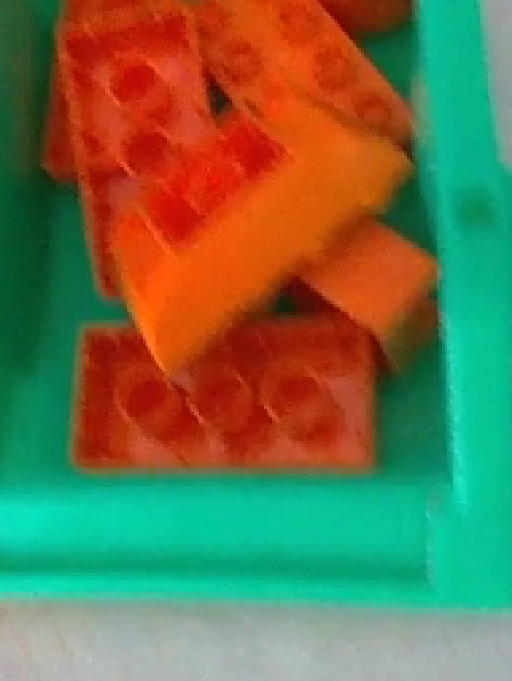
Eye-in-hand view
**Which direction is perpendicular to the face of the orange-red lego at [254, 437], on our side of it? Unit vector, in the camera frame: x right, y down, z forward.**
(-0.20, -0.20, -0.96)

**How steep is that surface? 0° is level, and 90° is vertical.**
6°

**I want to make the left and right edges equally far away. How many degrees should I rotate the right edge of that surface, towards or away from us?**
Turn it 12° away from us

